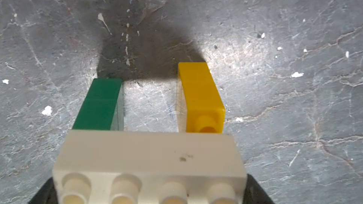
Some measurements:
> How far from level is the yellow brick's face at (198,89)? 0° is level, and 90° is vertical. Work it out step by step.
Normal (right, down, forward): (0.02, -0.79, -0.61)
Up: (0.11, 0.58, -0.81)
Result: 88°
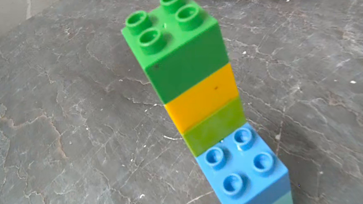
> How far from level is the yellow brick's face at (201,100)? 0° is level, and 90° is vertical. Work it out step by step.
Normal (right, down, forward): (0.34, 0.57, -0.75)
Up: (-0.36, -0.63, -0.69)
Result: 88°
